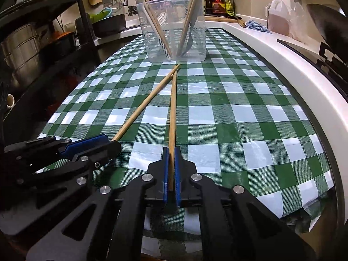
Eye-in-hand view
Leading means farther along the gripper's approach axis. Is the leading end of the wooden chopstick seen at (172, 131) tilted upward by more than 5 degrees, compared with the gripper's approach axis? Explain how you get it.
Ends: upper (174, 71); lower (170, 191)
Axis, lower to upper (right, down, forward): (0.02, -0.76, 0.64)
Fingers: (-0.02, -0.34, 0.94)
Result: Yes

